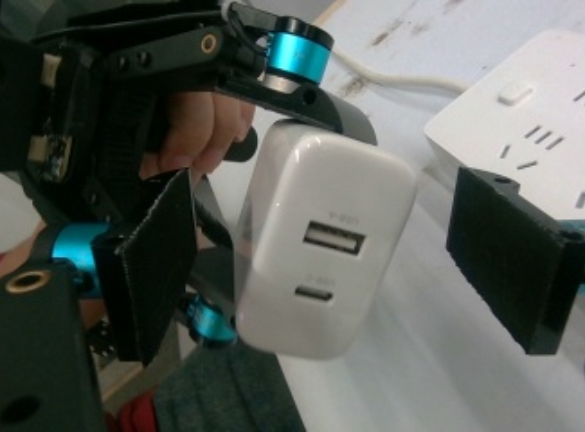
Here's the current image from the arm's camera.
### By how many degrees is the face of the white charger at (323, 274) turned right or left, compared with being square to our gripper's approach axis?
right by 4°

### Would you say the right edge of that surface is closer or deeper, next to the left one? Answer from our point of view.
deeper

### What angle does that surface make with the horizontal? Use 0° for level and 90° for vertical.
67°

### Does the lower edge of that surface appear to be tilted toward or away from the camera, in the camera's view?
away from the camera

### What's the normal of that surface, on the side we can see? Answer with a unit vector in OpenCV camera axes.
x=0.07, y=0.26, z=-0.96

